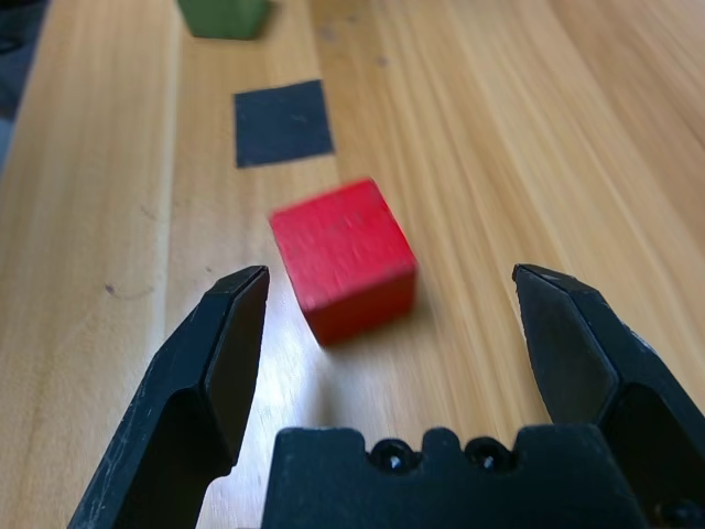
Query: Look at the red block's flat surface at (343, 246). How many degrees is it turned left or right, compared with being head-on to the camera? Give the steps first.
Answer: Normal (right, down, forward): [-0.05, -0.47, -0.88]
Result: 5° left
